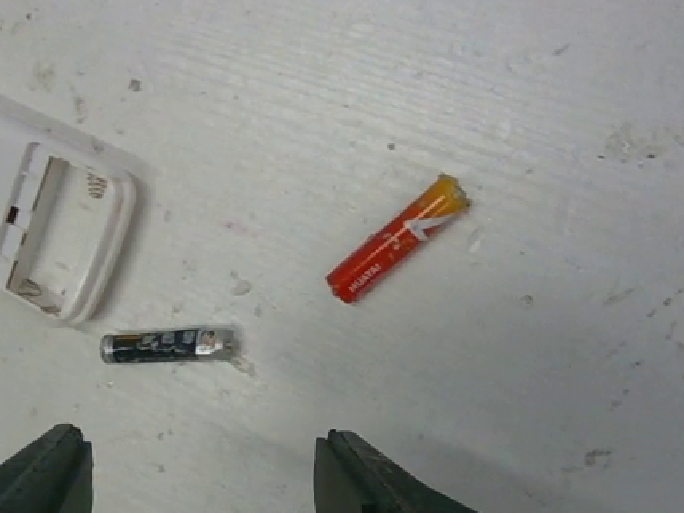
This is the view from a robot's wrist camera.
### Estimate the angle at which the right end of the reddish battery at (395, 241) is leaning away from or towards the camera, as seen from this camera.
Towards by 5°.

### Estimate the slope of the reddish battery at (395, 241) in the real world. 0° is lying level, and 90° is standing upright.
1°.

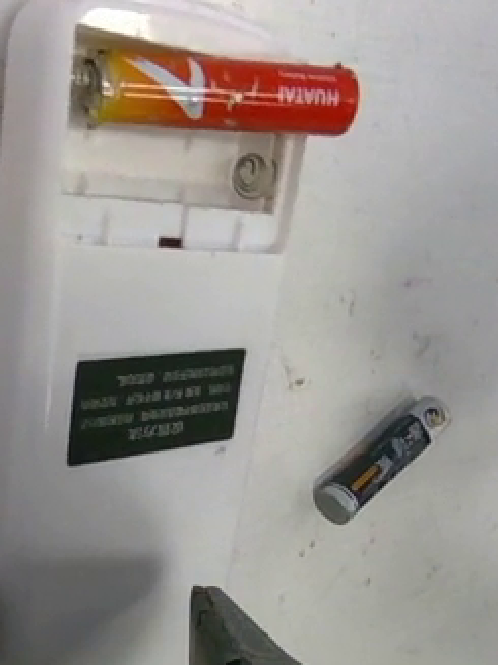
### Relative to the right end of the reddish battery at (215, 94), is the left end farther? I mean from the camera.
No.

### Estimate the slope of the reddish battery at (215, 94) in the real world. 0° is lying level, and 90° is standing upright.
12°.

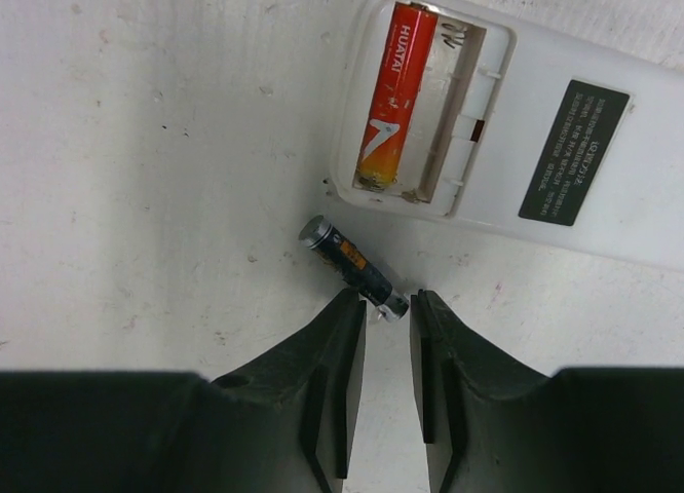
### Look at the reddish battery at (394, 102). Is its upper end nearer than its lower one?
Yes.

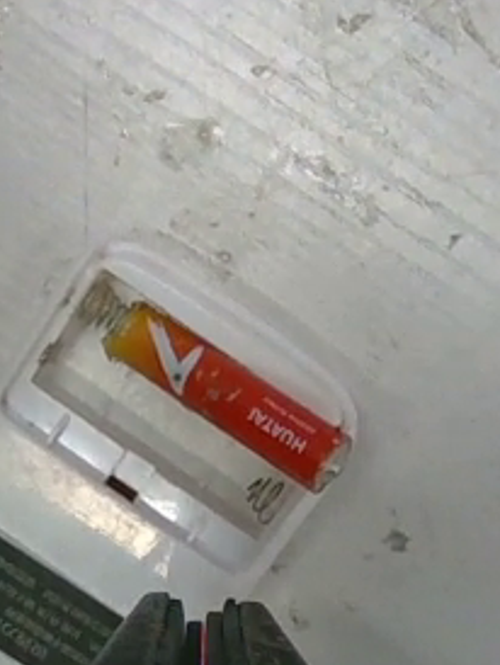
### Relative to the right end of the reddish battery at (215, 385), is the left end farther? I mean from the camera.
Yes.

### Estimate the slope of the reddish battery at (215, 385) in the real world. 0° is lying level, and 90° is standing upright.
12°.

